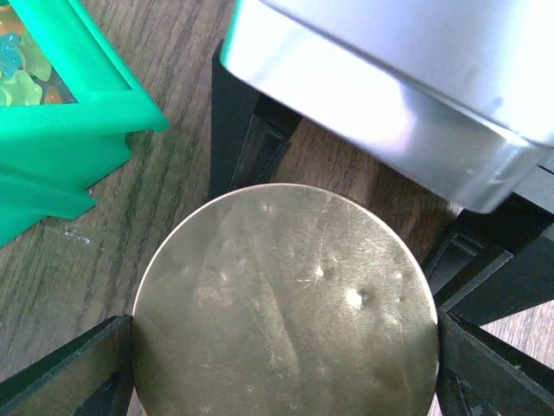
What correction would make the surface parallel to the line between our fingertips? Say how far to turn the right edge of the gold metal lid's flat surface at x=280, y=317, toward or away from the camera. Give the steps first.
Normal (right, down, forward): x=-0.07, y=-0.13, z=-0.99
Line between the fingertips: x=1.00, y=-0.01, z=-0.02
Result: turn it 3 degrees away from the camera
